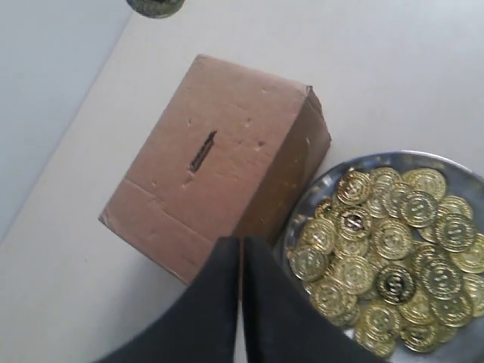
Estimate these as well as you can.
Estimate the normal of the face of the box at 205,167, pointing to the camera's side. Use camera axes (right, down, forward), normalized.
x=-0.38, y=-0.31, z=-0.87
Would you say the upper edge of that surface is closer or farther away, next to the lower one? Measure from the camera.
Farther away
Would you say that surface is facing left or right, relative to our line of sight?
Left
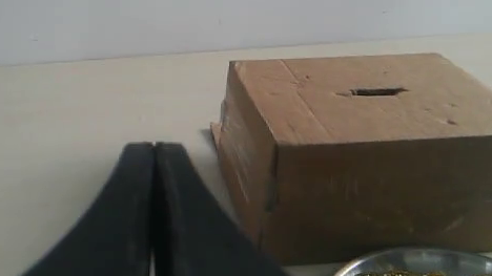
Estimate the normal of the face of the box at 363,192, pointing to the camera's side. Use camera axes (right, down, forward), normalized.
x=0.25, y=0.54, z=-0.80
